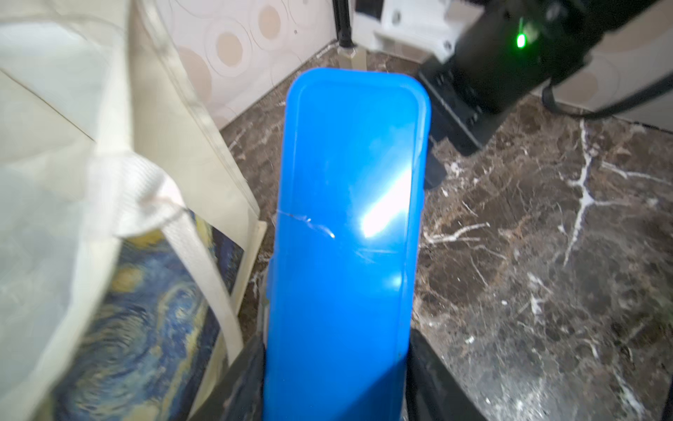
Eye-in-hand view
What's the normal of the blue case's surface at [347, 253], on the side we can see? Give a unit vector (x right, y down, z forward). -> [-0.03, 0.00, -1.00]
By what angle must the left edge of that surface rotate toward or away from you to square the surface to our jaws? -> Turn it 2 deg toward me
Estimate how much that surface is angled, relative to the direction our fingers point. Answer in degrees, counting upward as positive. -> 27
